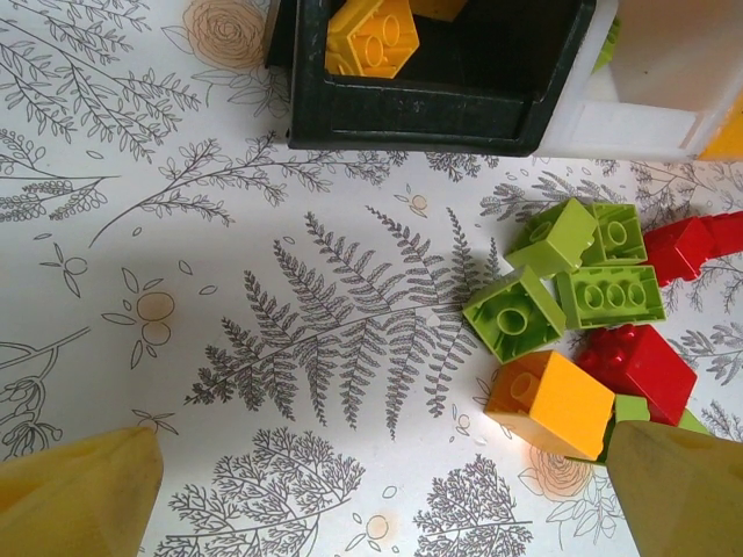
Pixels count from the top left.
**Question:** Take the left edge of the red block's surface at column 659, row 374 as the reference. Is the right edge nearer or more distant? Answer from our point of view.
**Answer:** more distant

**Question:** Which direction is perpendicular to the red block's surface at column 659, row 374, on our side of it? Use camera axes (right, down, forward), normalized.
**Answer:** [0.35, -0.23, -0.91]

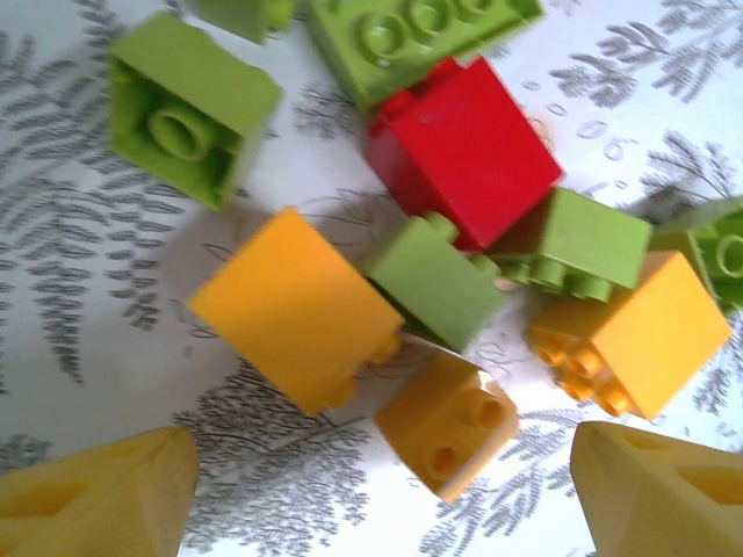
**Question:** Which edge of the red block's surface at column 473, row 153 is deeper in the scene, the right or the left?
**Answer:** right

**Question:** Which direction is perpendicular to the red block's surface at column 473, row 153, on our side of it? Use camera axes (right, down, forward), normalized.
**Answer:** [0.20, 0.03, -0.98]

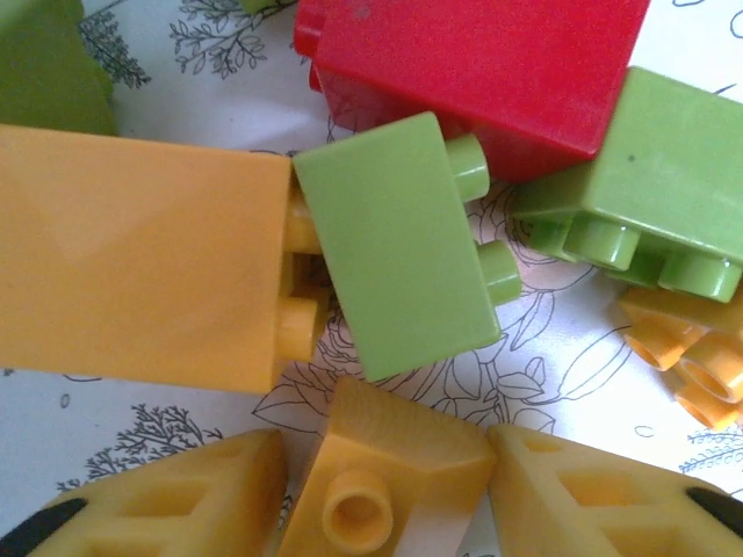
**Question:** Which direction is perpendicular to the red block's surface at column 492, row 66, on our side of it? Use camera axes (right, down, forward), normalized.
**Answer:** [-0.01, 0.11, -0.99]

